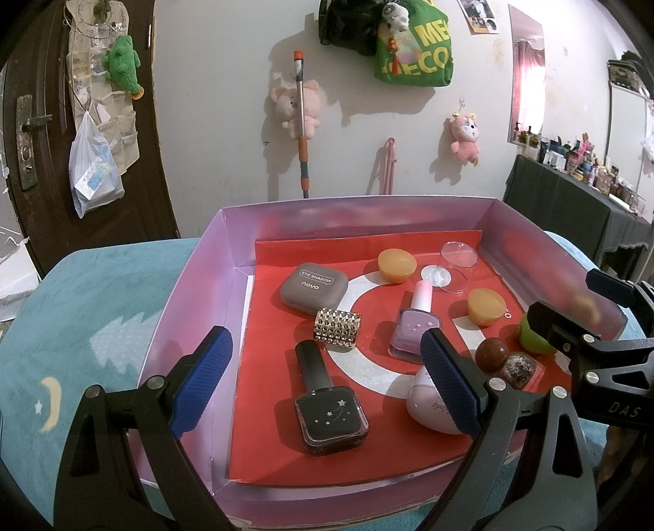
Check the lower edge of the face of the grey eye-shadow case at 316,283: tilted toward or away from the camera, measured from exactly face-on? toward
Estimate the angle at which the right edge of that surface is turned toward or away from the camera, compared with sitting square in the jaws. away by 1°
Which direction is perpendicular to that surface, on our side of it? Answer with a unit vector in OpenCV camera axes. x=0.03, y=-0.76, z=-0.65
